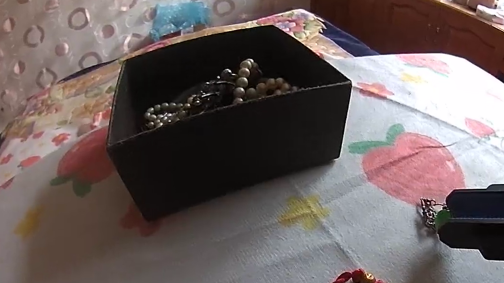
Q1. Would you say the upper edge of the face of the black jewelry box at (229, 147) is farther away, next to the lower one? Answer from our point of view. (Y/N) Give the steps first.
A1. Normal (right, down, forward): (0.32, 0.57, -0.76)
Result: N

